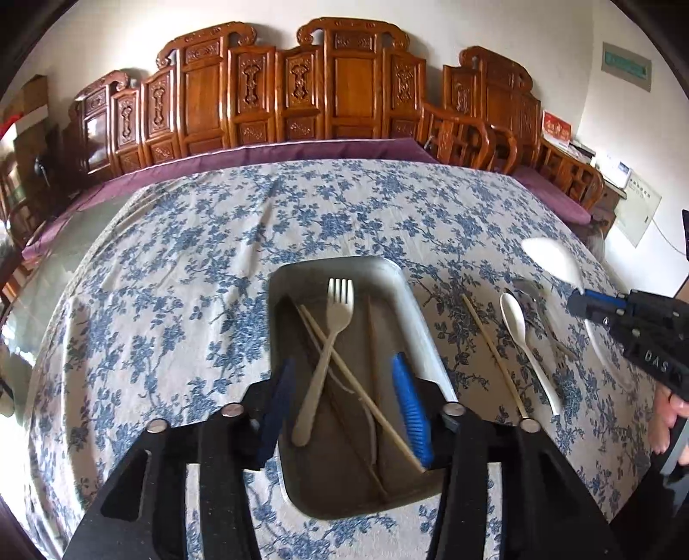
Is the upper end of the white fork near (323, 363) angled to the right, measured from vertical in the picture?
Yes.
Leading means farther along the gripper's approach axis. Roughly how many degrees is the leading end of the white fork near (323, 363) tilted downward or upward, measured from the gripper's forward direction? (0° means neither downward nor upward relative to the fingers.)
Upward by 44°.
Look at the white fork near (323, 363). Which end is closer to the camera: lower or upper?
The lower end.
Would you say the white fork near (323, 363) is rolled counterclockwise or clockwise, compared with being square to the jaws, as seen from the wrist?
Clockwise.
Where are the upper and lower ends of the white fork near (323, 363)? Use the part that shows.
(349, 279) and (296, 446)
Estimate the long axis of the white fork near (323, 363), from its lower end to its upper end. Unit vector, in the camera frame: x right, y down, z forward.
x=0.26, y=-0.80, z=0.54
